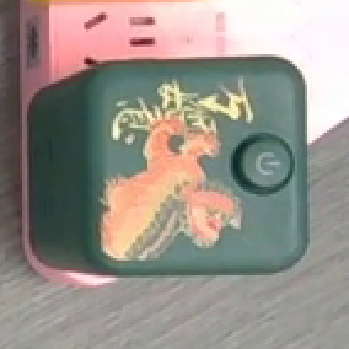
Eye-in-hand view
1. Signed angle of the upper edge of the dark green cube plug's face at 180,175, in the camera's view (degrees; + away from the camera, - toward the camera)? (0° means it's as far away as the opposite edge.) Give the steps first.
Normal (right, down, forward): [0.38, -0.04, -0.92]
Result: 3
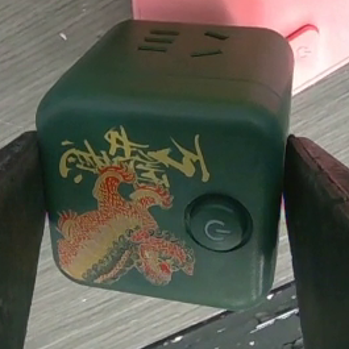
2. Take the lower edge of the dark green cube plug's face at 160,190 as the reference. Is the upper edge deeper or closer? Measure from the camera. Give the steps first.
Normal (right, down, forward): [-0.19, 0.51, -0.84]
Result: closer
